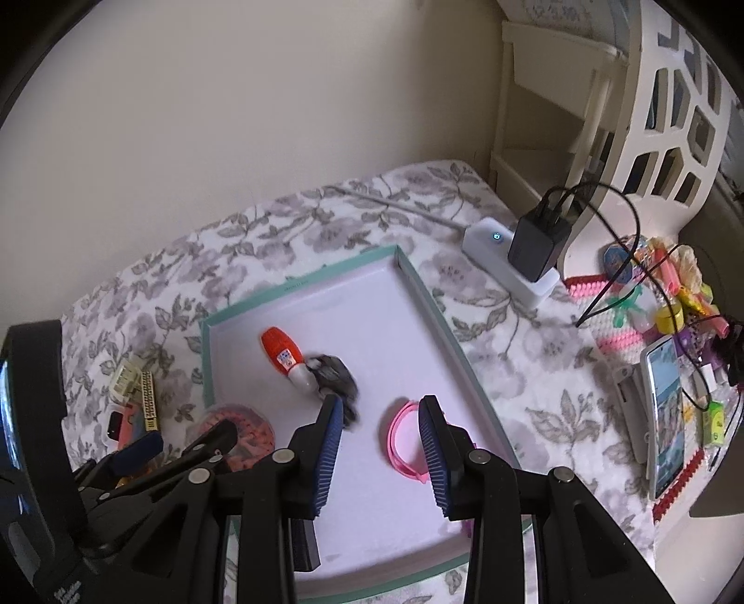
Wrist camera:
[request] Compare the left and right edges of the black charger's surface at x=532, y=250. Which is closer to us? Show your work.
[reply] Normal (right, down, forward): (-0.79, 0.58, -0.21)
Result: The right edge.
